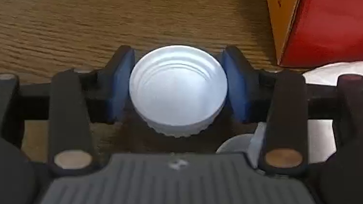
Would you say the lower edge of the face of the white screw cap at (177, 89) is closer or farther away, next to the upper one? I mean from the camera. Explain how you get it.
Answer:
Normal (right, down, forward): x=0.02, y=-0.36, z=-0.93
Result: Closer
